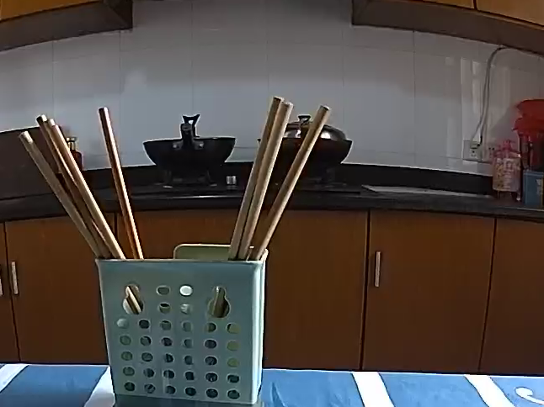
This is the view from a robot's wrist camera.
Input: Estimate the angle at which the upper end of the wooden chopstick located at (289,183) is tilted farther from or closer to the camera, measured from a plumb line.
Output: closer to the camera by 8°
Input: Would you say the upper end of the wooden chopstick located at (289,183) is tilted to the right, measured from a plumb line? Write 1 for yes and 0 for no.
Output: 1
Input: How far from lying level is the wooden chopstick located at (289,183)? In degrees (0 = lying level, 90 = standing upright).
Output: 66°
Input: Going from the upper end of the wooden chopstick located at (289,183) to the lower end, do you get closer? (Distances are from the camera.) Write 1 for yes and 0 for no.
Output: 0
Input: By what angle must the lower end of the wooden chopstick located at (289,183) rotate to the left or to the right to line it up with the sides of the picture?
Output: turn it to the right by 24°
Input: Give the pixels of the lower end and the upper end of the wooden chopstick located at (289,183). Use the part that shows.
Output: (254,260) and (325,106)
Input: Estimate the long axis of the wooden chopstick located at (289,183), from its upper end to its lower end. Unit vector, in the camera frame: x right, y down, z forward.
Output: (-0.40, 0.90, 0.20)
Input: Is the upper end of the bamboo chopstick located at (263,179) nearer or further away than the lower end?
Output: nearer
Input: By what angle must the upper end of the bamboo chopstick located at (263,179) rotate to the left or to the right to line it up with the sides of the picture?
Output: turn it to the left by 16°
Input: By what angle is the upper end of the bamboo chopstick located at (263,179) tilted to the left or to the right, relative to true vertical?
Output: to the right by 15°
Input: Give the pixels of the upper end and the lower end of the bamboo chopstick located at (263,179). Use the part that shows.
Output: (285,100) and (241,259)
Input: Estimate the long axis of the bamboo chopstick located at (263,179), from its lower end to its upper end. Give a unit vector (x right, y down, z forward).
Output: (0.26, -0.88, -0.39)
